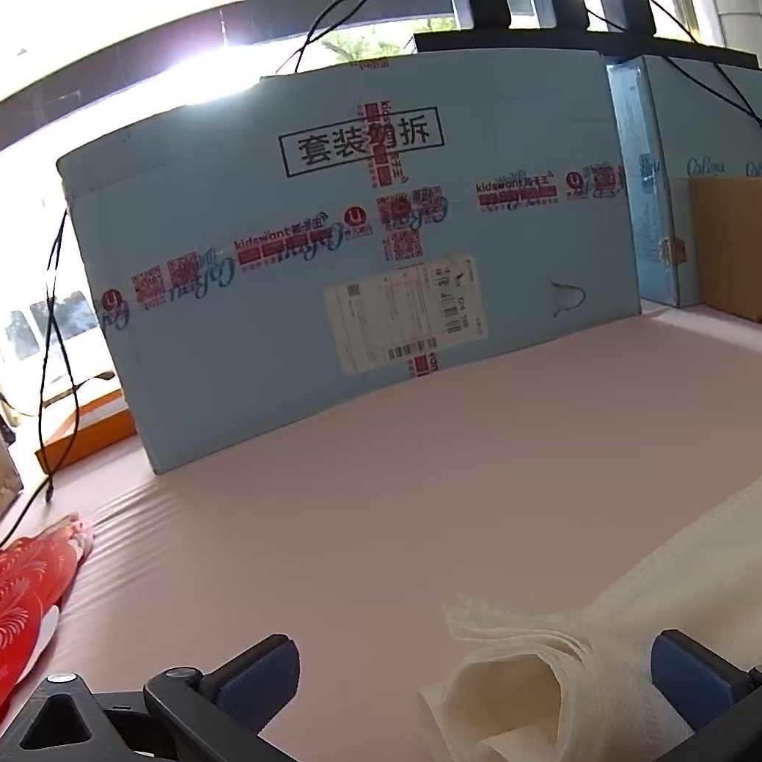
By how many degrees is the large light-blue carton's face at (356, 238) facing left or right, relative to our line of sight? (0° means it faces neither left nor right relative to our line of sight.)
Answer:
Right by 11°.
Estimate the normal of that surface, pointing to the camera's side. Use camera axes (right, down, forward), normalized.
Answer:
(0.23, 0.20, -0.95)
